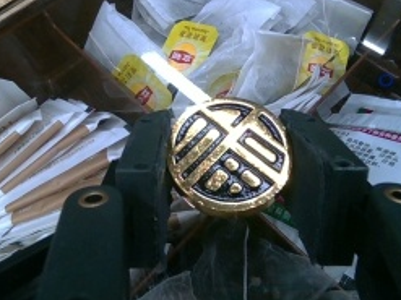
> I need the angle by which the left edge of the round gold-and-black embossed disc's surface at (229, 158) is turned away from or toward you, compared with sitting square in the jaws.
6° away.
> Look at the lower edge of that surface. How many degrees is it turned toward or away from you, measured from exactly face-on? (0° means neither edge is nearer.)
28° toward.
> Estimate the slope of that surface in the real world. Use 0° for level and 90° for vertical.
7°.
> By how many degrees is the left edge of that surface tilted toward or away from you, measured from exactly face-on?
1° away.
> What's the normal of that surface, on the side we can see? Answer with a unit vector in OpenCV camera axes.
x=-0.08, y=-0.48, z=-0.87
